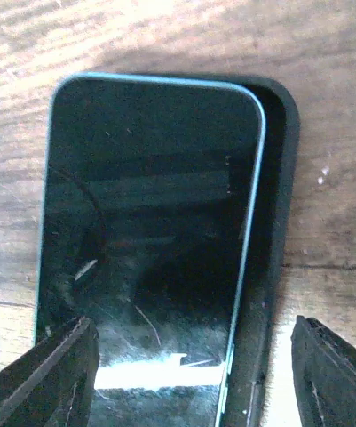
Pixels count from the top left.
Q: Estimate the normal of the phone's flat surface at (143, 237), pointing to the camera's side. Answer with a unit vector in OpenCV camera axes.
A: (-0.36, 0.12, -0.93)
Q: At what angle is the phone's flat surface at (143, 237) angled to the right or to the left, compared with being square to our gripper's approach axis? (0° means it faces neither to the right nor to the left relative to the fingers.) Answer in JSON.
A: {"direction": "left", "degrees": 19}
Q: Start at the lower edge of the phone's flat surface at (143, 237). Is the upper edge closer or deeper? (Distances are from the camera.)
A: closer
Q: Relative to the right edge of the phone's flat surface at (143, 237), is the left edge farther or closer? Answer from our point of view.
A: farther
